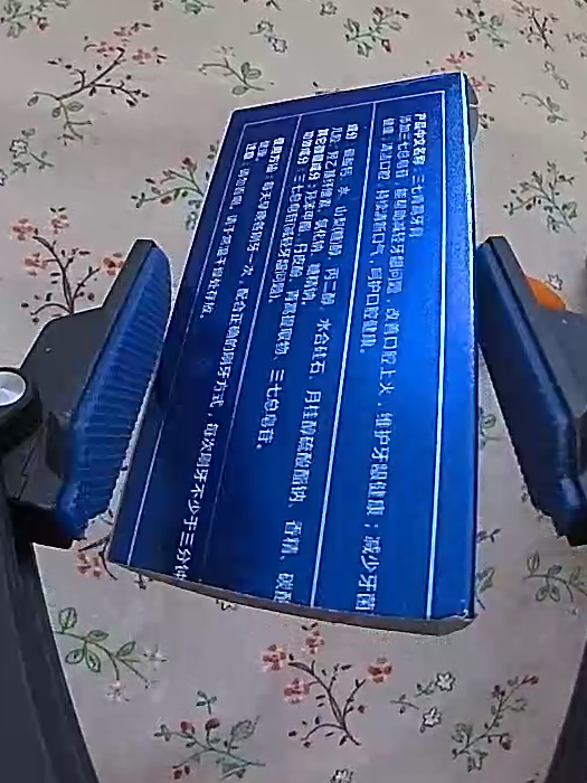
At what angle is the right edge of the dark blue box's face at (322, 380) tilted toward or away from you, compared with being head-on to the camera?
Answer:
24 degrees toward me
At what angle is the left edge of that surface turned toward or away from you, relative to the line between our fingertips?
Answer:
21 degrees away from me
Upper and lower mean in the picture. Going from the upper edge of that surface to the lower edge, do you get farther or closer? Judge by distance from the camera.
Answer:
closer
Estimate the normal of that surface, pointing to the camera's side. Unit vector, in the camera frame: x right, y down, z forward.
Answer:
x=-0.38, y=-0.48, z=-0.79
